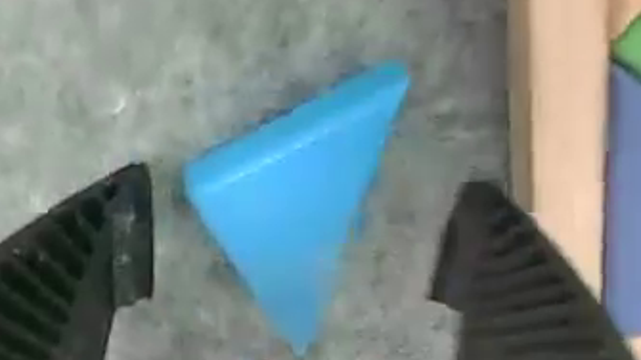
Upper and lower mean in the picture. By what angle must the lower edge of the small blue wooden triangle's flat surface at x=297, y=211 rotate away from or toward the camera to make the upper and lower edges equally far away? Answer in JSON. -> {"turn": "toward", "degrees": 37}
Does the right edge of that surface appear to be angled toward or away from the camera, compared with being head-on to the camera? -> Away.
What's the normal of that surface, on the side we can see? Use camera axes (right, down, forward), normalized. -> (0.22, 0.56, -0.80)
